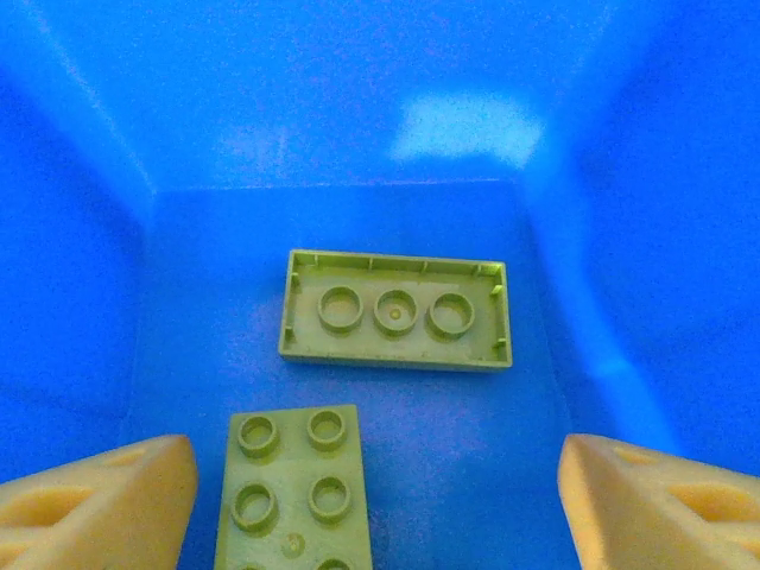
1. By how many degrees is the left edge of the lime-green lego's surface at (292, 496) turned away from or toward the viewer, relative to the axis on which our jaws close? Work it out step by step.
Normal (right, down, forward): (0.04, -0.56, -0.83)
Line between the fingertips: (1.00, -0.01, 0.01)
Result: 2° toward the viewer
